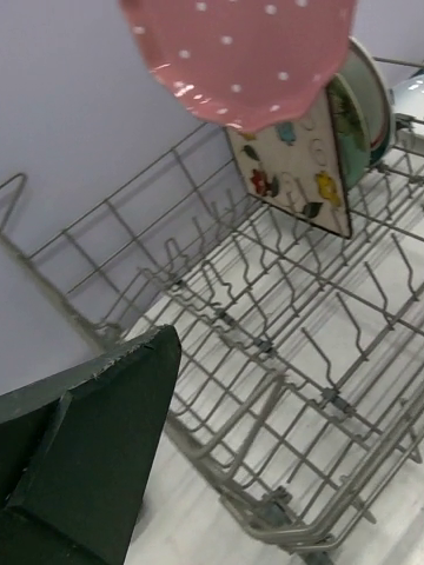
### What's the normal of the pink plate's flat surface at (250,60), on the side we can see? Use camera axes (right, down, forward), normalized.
x=-0.49, y=0.44, z=-0.75

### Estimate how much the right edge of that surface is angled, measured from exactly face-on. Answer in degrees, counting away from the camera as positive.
-26

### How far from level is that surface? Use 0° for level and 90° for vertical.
64°

